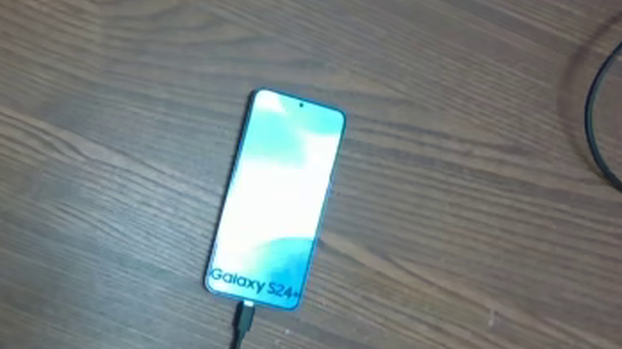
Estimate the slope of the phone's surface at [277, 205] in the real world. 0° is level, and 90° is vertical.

2 degrees

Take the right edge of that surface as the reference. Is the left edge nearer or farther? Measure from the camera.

nearer

